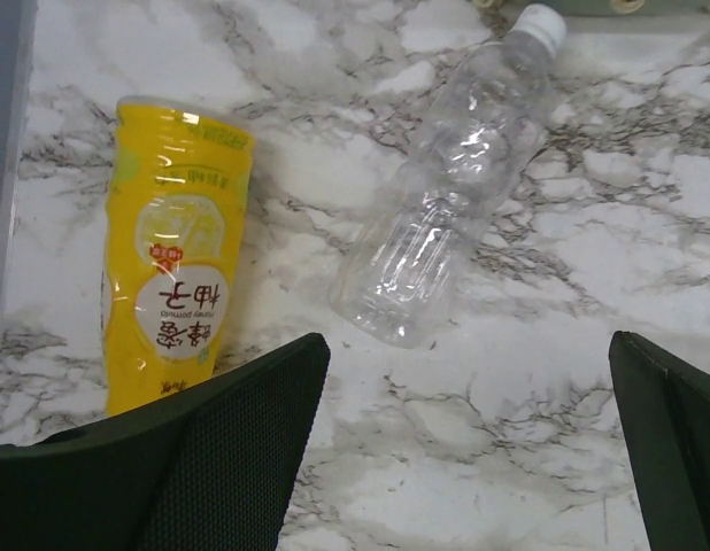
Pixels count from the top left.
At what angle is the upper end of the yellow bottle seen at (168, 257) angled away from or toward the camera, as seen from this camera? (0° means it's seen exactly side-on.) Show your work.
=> Ends: upper (180, 104); lower (157, 411)
Axis, lower to upper (right, down, forward): x=0.11, y=-0.99, z=-0.13
Result: 8 degrees toward the camera
